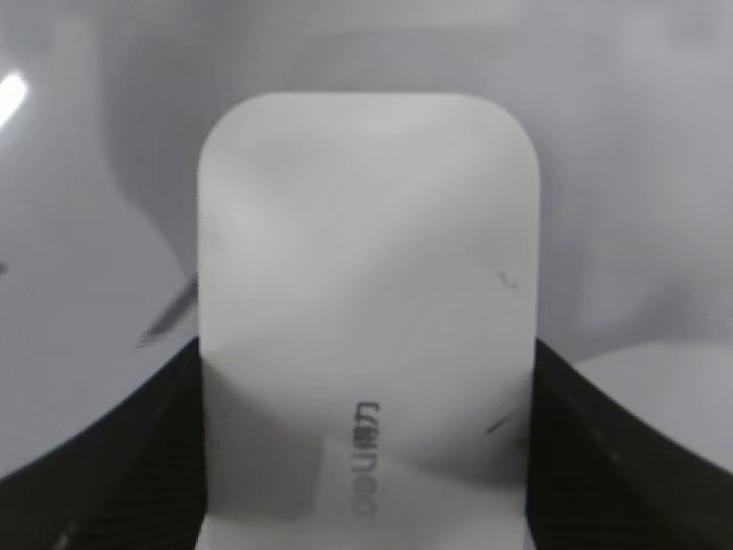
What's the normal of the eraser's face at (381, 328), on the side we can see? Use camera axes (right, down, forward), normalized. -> [-0.02, 0.12, -0.99]
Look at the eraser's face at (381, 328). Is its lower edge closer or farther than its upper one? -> Farther.
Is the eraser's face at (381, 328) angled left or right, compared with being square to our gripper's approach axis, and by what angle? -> Left by 3 degrees.
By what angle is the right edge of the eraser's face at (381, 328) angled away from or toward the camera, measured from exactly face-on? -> 0 degrees.
